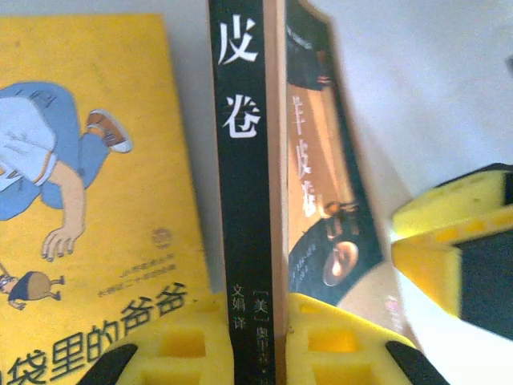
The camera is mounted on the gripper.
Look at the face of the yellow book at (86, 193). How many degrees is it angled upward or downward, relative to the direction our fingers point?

upward by 27 degrees

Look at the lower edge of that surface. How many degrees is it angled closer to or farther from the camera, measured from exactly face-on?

closer to the camera by 1 degree

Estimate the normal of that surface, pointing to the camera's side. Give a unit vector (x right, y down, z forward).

(0.28, -0.03, -0.96)

